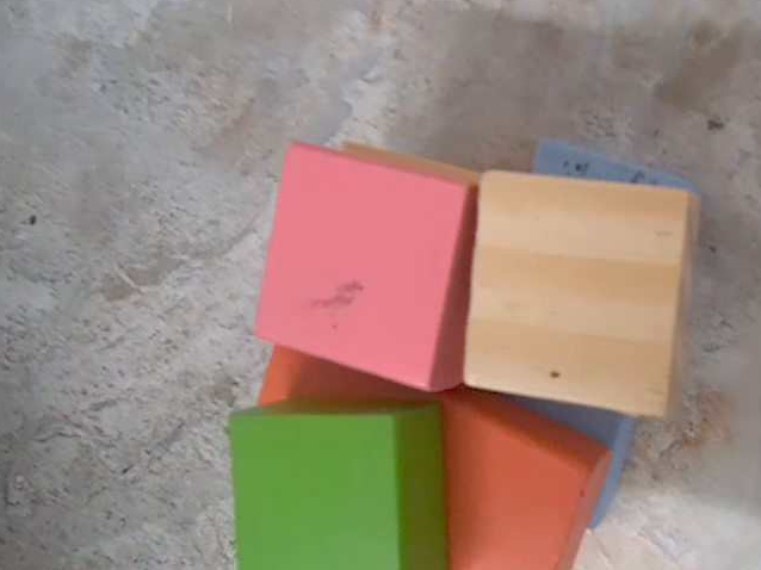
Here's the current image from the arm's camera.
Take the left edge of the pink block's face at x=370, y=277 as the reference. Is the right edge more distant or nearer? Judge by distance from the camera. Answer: Nearer.
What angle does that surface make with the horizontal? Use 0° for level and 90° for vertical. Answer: 2°.
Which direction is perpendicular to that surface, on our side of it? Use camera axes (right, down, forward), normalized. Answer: [-0.49, -0.01, -0.87]
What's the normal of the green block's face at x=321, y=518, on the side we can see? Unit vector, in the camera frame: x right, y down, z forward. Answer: [-0.49, 0.01, -0.87]
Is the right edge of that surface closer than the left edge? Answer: Yes.
